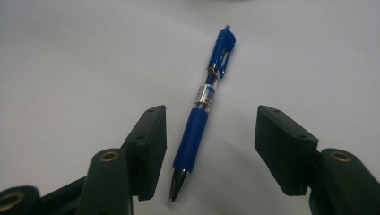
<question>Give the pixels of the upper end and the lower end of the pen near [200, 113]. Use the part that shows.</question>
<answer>[229, 26] and [170, 200]</answer>
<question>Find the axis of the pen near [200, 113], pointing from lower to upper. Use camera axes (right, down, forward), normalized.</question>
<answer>x=0.30, y=-0.78, z=0.55</answer>
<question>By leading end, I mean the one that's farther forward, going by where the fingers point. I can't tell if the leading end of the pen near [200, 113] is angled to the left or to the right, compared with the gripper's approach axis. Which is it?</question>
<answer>to the right</answer>
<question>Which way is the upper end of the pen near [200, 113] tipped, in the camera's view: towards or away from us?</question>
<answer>away from us</answer>
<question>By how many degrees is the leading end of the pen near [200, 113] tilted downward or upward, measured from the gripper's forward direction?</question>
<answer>37° upward</answer>
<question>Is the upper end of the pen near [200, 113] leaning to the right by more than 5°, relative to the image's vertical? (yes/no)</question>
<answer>yes</answer>
